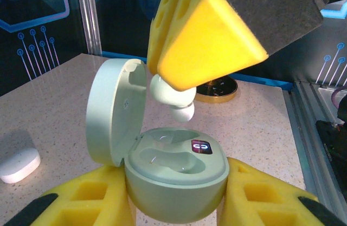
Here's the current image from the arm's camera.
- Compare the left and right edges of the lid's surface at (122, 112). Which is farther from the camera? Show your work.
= Normal (right, down, forward): [1.00, 0.07, -0.07]
Result: The right edge
